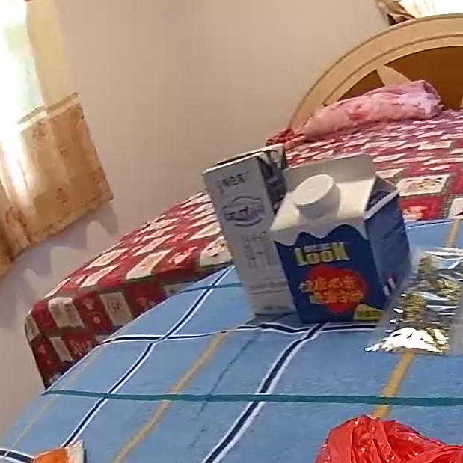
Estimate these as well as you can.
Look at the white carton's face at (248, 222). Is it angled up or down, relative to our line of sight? down
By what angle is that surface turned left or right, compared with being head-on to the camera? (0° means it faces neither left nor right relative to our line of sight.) left by 35°
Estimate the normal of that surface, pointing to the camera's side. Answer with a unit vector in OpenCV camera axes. x=-0.56, y=0.38, z=-0.74
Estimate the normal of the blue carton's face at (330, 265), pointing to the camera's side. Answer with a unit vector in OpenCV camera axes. x=-0.55, y=0.34, z=-0.76
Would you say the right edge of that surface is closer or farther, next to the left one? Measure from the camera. closer
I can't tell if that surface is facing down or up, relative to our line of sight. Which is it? down
